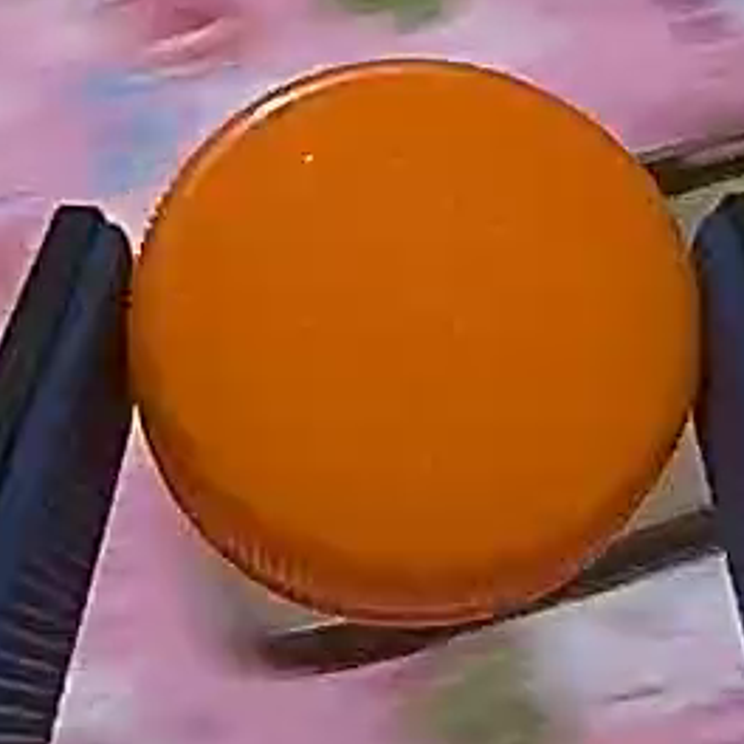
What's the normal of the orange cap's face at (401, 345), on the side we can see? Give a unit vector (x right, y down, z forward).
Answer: x=-0.01, y=-0.15, z=-0.99
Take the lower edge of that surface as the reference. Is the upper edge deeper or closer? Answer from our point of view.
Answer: Deeper.
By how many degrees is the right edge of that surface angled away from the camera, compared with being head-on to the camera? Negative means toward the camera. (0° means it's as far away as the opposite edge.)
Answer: 1
